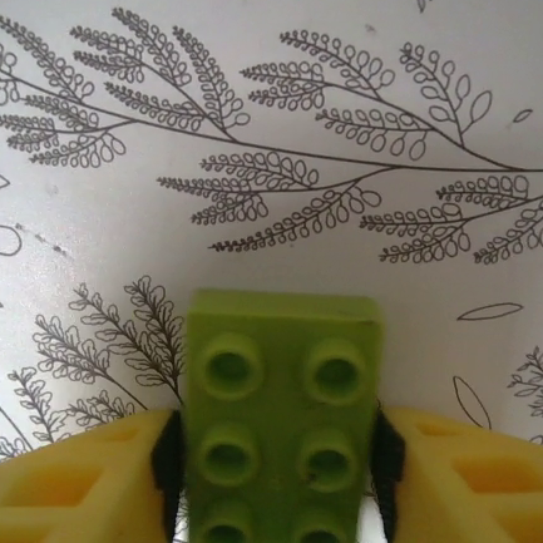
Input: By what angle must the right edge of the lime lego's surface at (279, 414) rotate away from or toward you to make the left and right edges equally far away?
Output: turn it away from me by 1 degree
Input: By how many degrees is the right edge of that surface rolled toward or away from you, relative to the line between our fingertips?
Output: toward by 2 degrees
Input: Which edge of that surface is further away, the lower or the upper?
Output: lower
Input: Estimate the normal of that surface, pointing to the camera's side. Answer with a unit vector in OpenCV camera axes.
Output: (-0.02, 0.34, -0.94)
